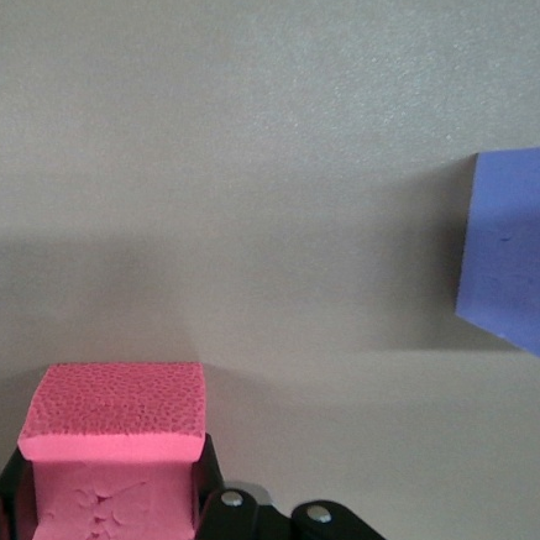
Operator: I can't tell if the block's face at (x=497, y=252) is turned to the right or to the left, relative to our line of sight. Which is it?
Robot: to the left
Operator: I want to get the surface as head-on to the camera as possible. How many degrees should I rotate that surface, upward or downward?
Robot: turn it 4 deg downward
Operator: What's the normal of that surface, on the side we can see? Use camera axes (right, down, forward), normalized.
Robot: x=-0.98, y=-0.03, z=-0.19
